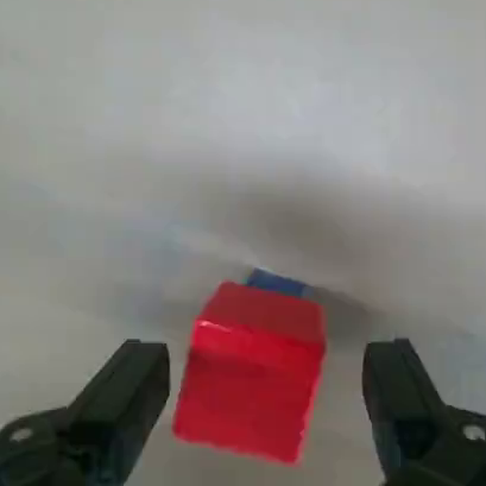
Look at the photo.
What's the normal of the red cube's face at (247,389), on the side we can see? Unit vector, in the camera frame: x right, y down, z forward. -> x=-0.13, y=0.17, z=-0.98
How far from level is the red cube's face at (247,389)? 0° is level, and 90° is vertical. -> 1°
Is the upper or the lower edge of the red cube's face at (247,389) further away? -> the lower edge
